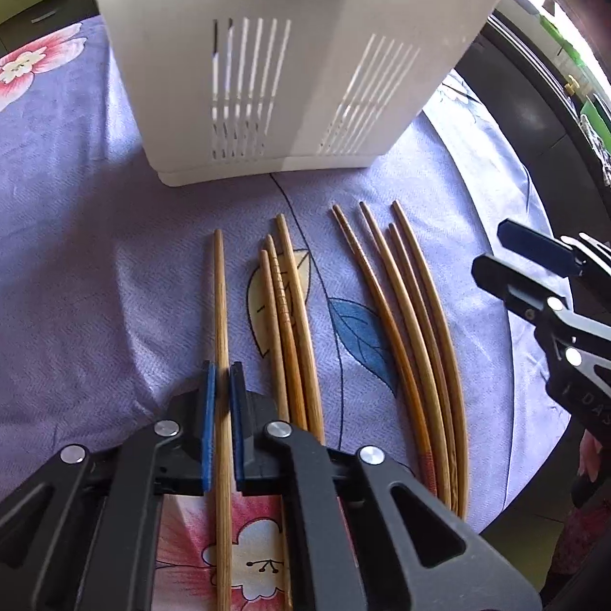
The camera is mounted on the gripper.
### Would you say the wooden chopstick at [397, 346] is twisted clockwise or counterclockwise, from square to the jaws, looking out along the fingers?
Counterclockwise

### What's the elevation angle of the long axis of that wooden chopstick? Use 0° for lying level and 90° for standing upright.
1°

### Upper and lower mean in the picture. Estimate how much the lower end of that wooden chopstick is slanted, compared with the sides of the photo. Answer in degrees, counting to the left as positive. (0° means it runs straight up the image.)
-19

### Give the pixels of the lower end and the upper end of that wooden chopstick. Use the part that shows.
[432, 495] and [334, 204]

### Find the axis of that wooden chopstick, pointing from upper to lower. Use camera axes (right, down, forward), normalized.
[0.38, 0.92, -0.07]

